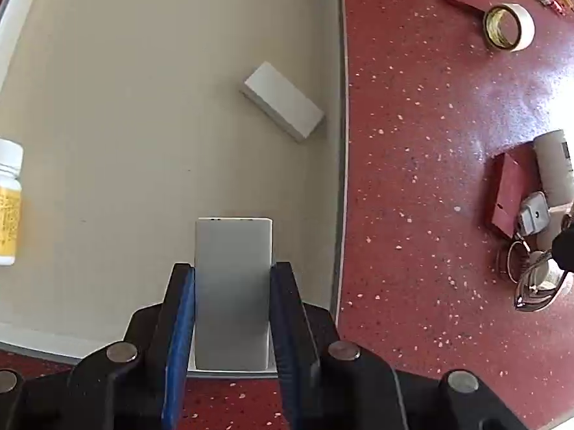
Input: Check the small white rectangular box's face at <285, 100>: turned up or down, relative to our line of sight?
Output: up
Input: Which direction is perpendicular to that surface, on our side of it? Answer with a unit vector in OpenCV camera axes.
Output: [0.38, -0.08, -0.92]
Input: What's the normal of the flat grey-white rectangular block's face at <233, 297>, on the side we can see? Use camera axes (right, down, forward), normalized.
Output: [0.15, 0.05, -0.99]
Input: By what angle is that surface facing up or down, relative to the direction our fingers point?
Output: up by 18°
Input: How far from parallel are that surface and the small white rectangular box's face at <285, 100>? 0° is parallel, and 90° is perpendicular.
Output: 16°
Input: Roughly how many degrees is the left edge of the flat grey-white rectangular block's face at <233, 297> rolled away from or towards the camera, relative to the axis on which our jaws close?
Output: away by 1°
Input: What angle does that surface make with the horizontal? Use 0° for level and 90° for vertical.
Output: 16°
